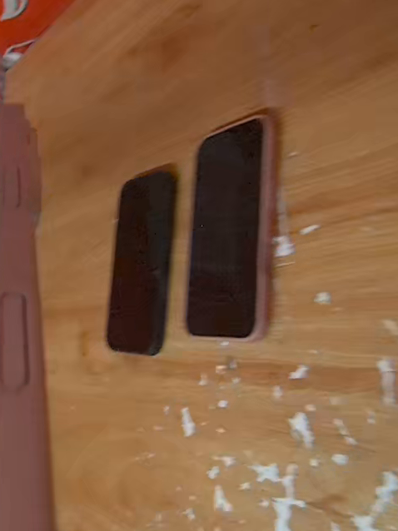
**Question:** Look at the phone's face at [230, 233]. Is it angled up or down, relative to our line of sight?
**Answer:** Up.

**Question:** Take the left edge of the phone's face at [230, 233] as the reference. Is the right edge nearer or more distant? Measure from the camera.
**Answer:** Nearer.

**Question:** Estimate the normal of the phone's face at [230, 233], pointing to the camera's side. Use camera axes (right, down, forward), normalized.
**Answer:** (-0.74, -0.17, -0.64)

